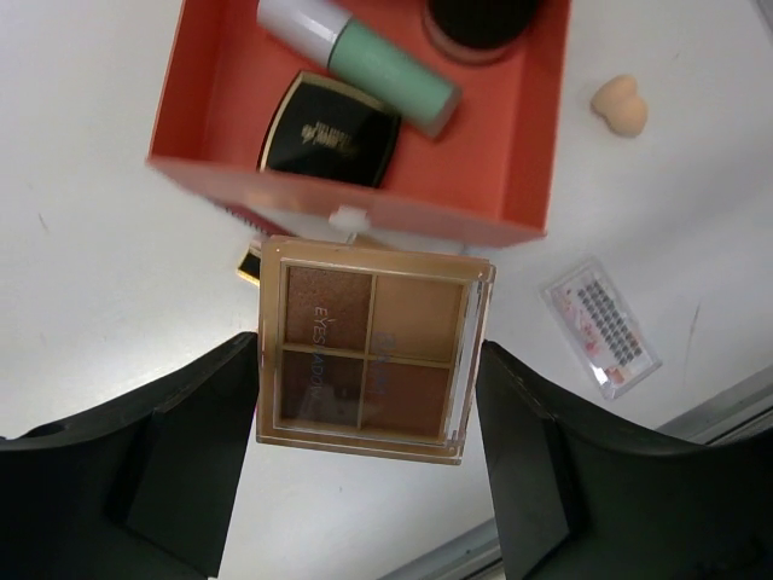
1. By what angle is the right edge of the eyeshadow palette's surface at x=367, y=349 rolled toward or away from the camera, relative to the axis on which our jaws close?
1° away from the camera
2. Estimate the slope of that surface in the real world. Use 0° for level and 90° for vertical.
20°
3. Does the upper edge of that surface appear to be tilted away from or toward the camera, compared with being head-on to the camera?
toward the camera
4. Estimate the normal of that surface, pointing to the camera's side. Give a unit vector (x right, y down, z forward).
[0.01, 0.21, -0.98]
